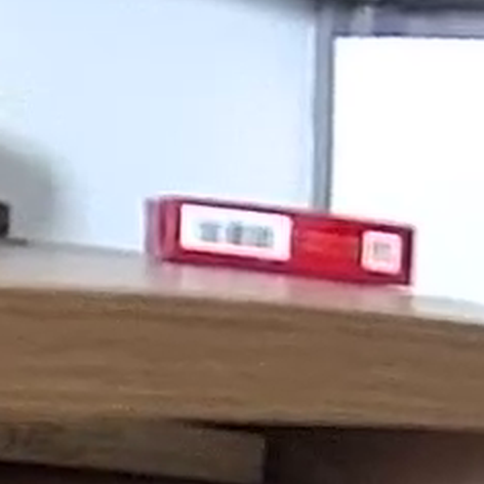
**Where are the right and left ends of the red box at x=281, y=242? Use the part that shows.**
x=414, y=263 and x=147, y=225

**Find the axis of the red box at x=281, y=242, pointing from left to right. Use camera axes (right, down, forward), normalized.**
x=0.98, y=0.10, z=0.17

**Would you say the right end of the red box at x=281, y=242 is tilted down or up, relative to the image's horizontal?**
Down.

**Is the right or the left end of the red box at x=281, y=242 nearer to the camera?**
Left.

